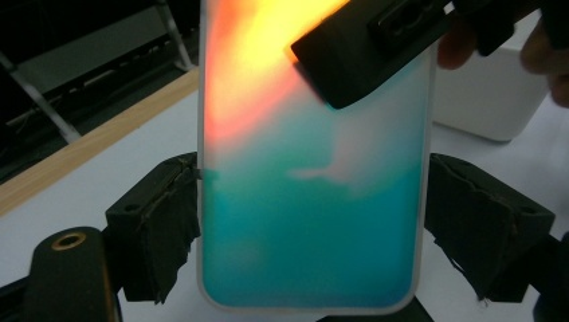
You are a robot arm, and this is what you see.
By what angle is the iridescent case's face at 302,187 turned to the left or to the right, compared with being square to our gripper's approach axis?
2 deg left
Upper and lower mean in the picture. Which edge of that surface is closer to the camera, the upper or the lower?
upper
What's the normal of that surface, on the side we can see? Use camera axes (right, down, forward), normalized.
x=-0.04, y=0.10, z=-0.99
